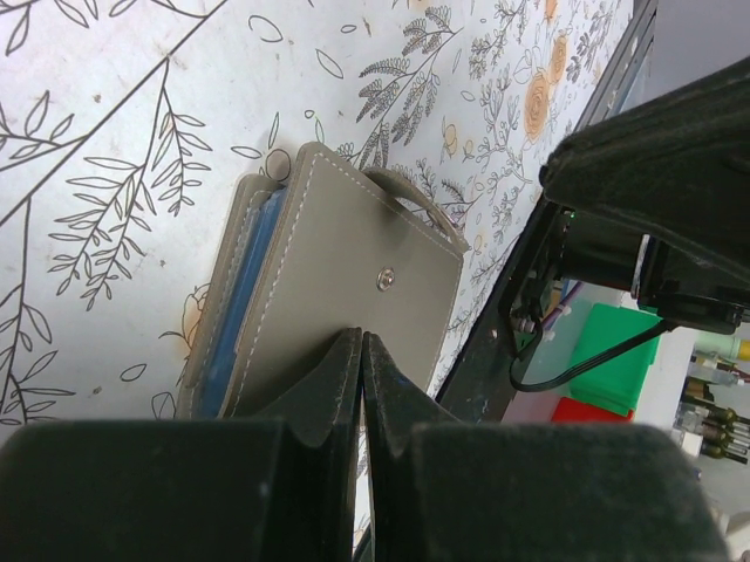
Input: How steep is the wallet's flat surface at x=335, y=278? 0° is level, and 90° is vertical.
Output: 1 deg
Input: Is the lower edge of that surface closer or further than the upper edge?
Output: Further
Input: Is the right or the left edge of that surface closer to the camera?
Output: The left edge
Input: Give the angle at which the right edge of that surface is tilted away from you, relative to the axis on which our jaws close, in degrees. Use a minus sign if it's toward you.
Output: 52
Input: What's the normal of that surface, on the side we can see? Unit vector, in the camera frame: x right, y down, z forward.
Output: [0.80, 0.21, -0.56]
